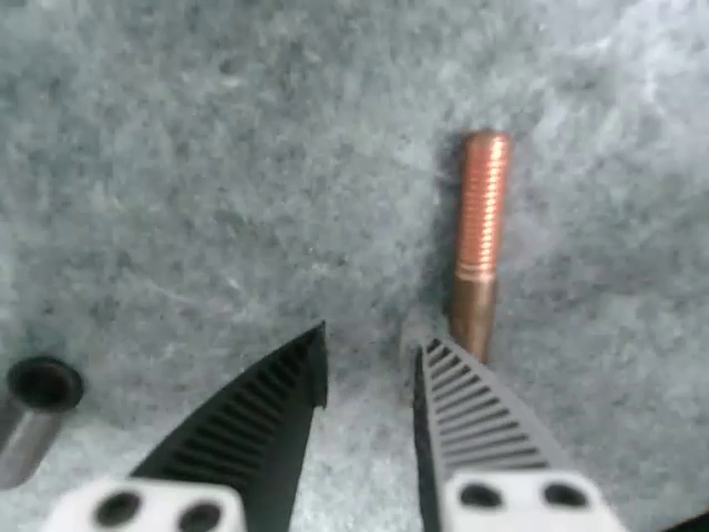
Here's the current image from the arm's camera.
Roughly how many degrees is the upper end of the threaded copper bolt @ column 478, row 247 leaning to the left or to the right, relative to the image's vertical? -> right by 5°
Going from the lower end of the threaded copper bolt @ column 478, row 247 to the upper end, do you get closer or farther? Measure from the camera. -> closer
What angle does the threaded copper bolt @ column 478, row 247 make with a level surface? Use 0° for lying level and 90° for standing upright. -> 1°
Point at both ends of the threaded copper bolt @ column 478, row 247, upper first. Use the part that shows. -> column 488, row 131 and column 469, row 361
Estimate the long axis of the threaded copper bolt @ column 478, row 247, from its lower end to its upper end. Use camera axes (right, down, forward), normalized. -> (-0.03, -0.91, -0.41)
